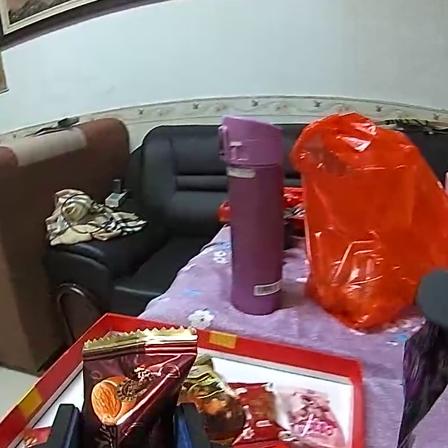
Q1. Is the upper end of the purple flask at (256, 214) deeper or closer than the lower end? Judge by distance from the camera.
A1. closer

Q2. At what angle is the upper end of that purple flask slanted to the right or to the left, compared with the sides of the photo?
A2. to the left by 2 degrees

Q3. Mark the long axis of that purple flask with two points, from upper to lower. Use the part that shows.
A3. (250, 115) and (257, 314)

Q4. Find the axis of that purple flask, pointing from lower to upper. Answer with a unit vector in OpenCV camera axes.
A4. [-0.05, -0.95, -0.32]

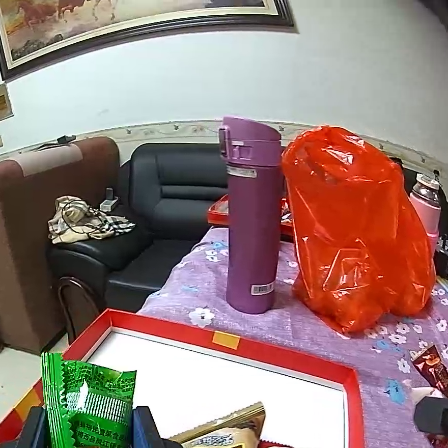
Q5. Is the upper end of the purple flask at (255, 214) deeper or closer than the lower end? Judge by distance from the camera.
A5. closer

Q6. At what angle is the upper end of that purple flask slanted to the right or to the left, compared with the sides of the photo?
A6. 0 degrees

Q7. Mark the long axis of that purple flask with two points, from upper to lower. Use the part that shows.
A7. (250, 116) and (249, 313)

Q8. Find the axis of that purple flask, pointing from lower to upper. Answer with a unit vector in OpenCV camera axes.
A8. [0.01, -0.95, -0.31]

